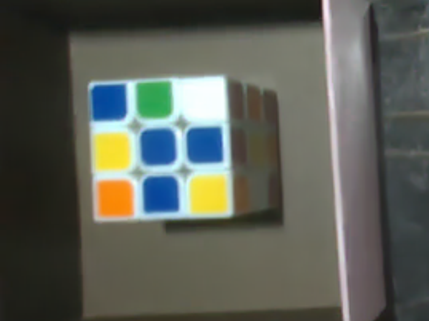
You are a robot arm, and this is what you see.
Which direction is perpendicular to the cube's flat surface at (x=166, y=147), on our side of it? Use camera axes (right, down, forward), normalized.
[-0.42, -0.03, -0.91]
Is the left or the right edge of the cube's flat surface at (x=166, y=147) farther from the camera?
Left.
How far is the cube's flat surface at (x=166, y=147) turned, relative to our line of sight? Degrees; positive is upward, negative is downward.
3
